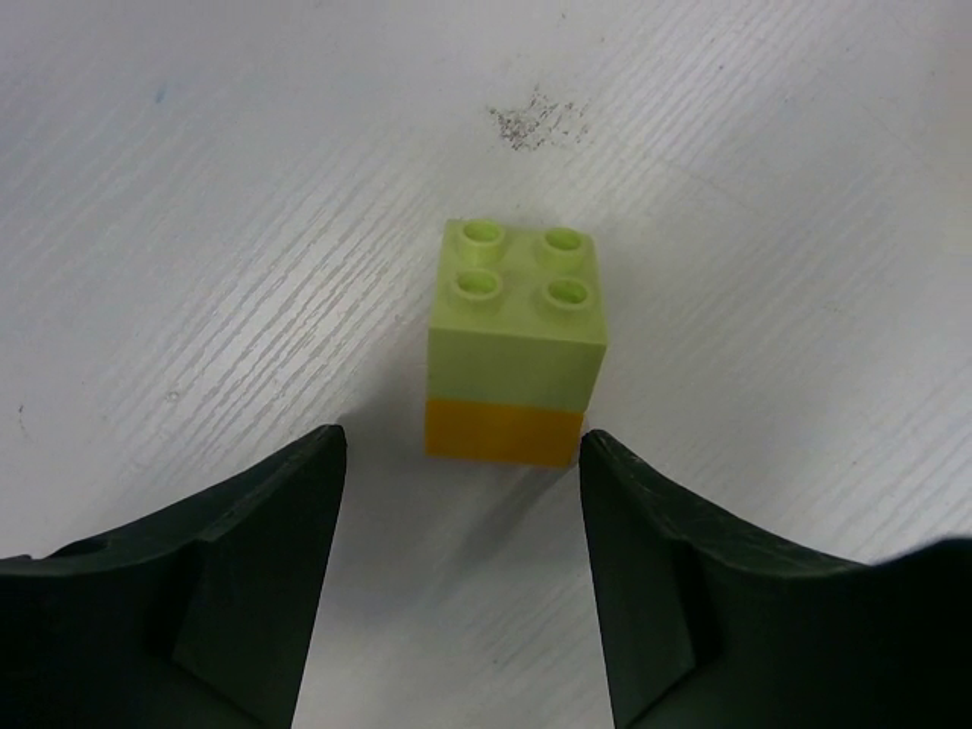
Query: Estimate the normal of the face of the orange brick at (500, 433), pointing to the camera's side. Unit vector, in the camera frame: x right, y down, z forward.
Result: (-0.11, 0.67, -0.74)
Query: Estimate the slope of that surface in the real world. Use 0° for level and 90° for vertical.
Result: 37°
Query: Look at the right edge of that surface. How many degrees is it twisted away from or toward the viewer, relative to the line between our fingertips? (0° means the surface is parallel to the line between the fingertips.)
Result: 6° toward the viewer
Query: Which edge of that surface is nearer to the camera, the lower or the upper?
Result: The upper edge
